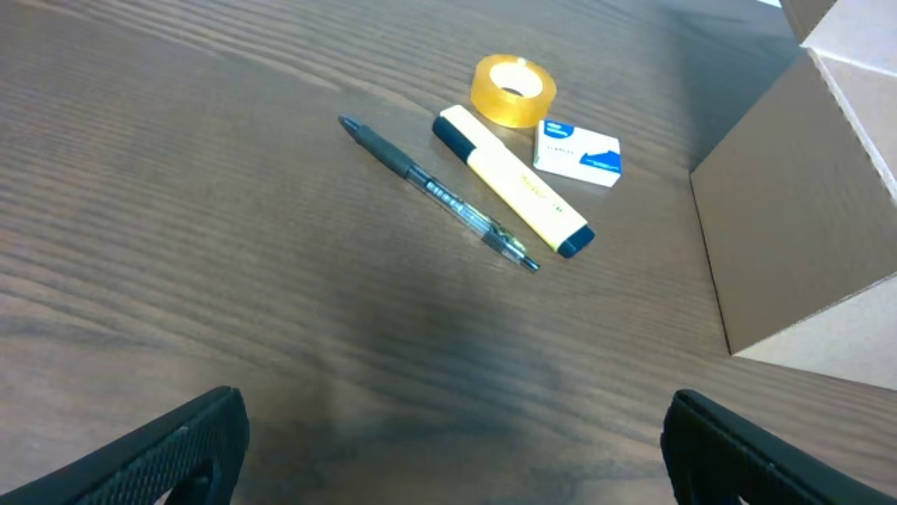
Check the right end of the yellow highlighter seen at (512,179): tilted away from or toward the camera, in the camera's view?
Toward the camera

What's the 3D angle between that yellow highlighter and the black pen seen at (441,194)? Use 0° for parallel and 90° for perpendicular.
10°

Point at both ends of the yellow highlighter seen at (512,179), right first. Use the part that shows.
(583,247) and (441,111)

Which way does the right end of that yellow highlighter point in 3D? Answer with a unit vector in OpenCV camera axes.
[0.65, 0.71, -0.27]

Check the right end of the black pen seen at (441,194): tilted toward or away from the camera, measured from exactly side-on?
Toward the camera

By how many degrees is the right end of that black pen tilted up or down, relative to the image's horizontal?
Down by 37°

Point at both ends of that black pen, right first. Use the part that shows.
(538,268) and (339,117)

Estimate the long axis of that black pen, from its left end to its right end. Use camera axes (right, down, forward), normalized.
[0.77, 0.61, -0.19]

